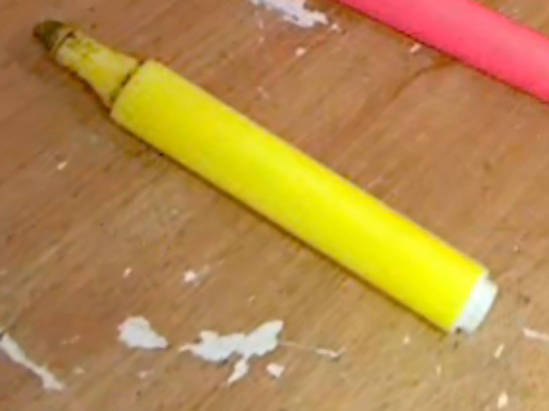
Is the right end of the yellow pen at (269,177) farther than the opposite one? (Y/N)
N
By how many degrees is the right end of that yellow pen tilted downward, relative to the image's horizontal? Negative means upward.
33
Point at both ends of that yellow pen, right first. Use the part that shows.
(485,317) and (39,27)
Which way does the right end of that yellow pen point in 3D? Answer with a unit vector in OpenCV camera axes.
x=0.82, y=0.55, z=-0.13
